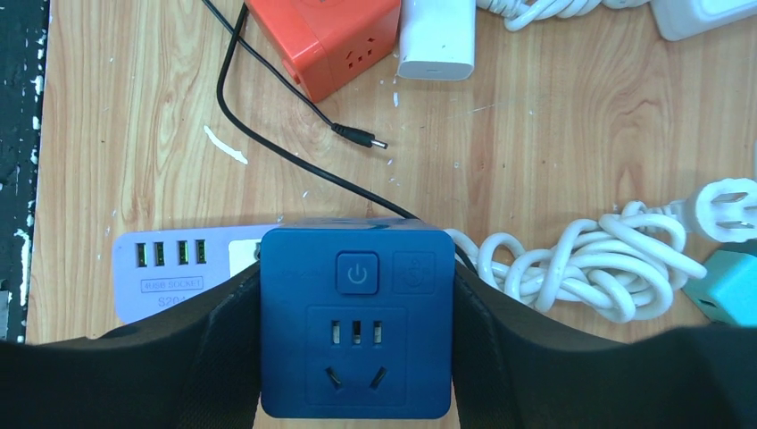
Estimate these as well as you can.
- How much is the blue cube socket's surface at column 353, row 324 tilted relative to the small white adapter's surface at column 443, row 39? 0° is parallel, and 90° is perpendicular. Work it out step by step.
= Normal (right, down, forward): [-0.01, -0.02, -1.00]
Other normal: [0.05, -0.03, -1.00]
Result: 4°.
